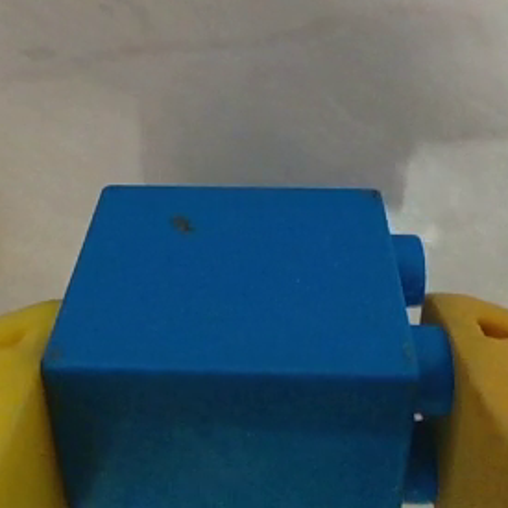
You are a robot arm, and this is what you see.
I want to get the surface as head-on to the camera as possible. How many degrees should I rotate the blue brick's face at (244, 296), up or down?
turn it 48 degrees down
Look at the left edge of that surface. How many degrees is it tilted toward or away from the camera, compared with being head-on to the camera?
0 degrees
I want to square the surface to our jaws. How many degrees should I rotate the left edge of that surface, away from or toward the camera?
turn it 1 degree away from the camera
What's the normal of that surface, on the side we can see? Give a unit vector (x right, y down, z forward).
[0.01, -0.78, -0.63]
